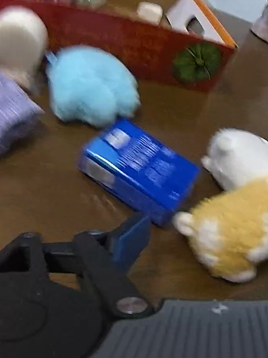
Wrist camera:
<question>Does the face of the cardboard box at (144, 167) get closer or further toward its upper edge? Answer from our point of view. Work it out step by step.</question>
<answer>Normal (right, down, forward): x=0.27, y=-0.61, z=-0.75
Result: Further</answer>
